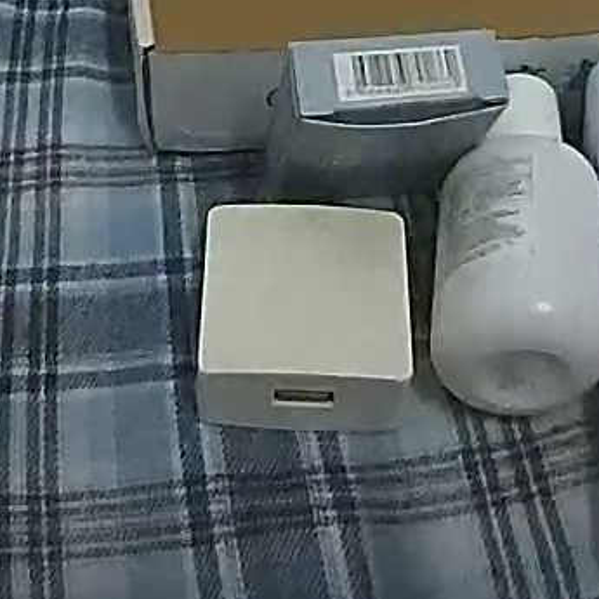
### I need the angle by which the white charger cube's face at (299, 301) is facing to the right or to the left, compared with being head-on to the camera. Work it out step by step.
Normal (right, down, forward): (0.06, -0.61, -0.79)
Result: right by 4 degrees

